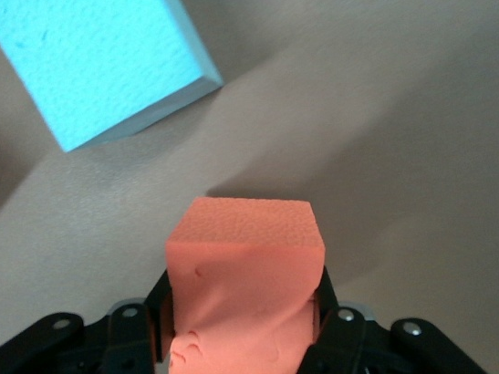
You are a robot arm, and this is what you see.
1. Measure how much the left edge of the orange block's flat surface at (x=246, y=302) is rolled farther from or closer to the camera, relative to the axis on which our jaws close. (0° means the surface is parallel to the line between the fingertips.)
2° closer
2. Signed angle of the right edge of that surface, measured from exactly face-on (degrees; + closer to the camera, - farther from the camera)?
2
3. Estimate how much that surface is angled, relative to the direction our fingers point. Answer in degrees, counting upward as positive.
-4
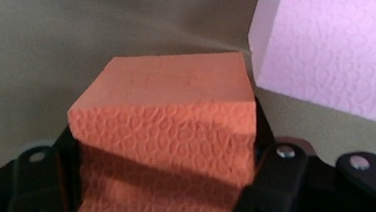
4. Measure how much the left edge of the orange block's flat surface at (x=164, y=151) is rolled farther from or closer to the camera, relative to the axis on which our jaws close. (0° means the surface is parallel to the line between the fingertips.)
4° farther
